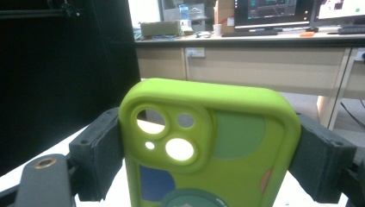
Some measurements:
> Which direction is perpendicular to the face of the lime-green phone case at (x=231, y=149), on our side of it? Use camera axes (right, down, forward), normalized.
x=-0.11, y=0.33, z=-0.94
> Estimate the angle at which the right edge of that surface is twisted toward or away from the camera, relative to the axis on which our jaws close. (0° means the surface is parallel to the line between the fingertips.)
toward by 7°
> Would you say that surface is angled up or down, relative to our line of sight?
down
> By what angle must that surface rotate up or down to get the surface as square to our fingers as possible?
turn it up by 2°
